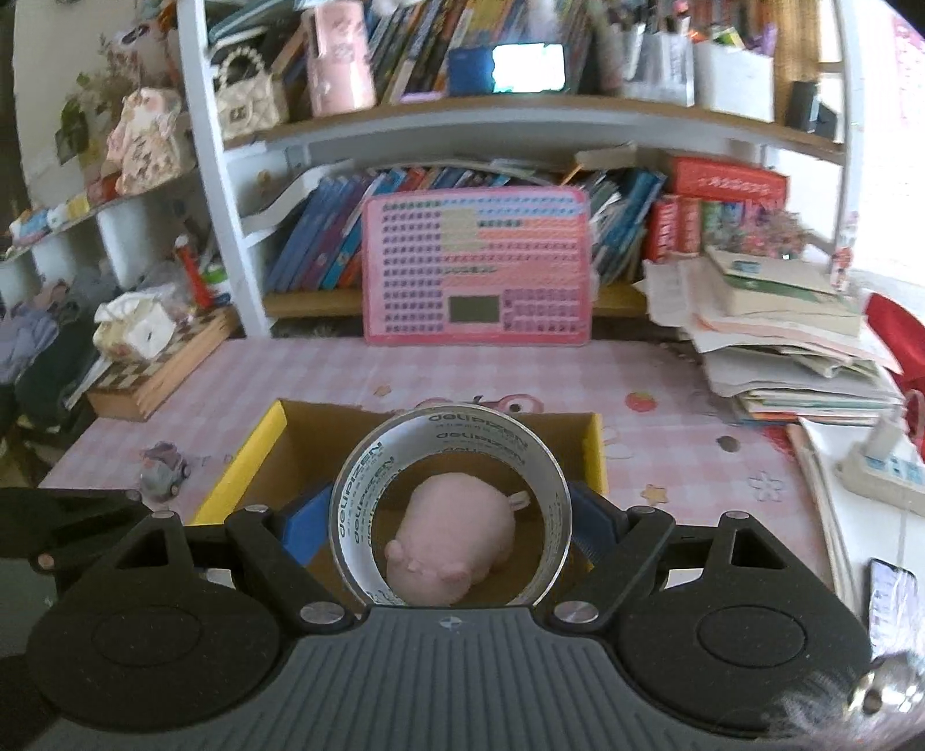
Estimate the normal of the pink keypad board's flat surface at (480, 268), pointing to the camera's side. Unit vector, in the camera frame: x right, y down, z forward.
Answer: (-0.14, 0.16, -0.98)
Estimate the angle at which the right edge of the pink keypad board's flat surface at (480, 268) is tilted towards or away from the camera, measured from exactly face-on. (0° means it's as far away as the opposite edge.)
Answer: towards by 6°
